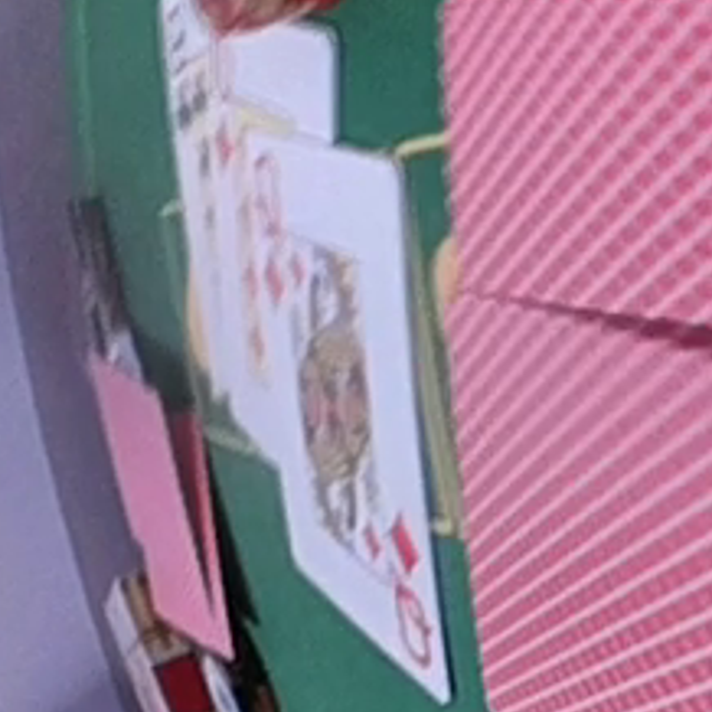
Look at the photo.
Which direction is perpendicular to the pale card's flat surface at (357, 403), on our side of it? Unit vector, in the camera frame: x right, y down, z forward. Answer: (-0.90, 0.22, -0.38)
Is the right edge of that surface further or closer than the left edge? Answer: closer
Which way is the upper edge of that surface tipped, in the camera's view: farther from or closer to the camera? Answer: closer
